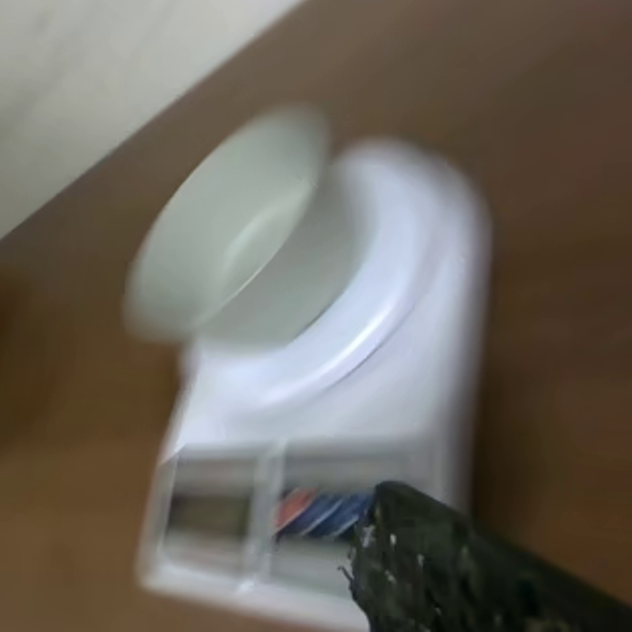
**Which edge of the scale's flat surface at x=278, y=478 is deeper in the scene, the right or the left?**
the left edge

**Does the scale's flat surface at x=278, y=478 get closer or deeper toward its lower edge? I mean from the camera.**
closer

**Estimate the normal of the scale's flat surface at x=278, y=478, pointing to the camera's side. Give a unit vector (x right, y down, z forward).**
(-0.63, -0.40, -0.66)

